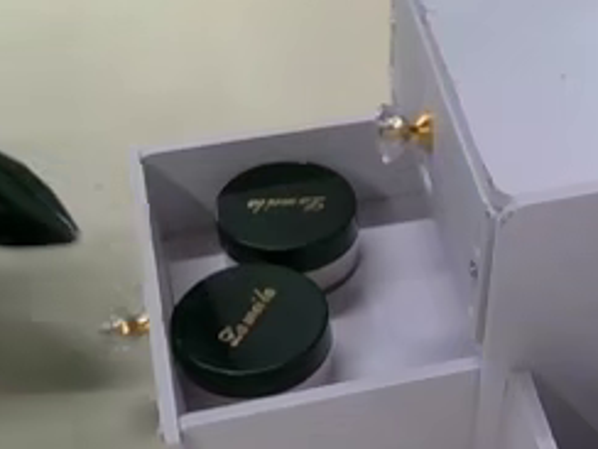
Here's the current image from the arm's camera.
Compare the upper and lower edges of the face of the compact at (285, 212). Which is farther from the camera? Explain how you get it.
Normal (right, down, forward): [-0.10, -0.75, -0.65]
Result: Upper.

